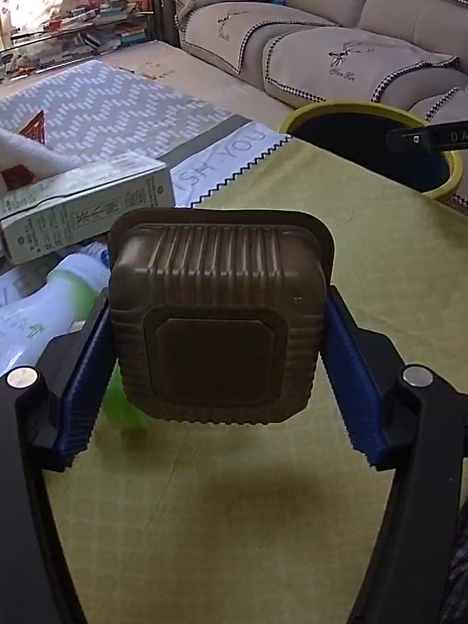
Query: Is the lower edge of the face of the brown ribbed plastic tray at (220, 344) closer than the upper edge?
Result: no
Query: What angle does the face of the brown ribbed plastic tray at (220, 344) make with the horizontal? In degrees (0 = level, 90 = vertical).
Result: 63 degrees
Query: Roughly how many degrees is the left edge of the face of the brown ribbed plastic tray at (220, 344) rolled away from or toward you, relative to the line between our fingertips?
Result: away by 6 degrees
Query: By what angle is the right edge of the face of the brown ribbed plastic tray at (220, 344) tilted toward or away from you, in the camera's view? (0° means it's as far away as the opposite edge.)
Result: toward by 5 degrees
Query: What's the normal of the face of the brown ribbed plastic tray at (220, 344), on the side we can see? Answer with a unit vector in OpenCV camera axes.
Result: x=-0.04, y=0.46, z=-0.89
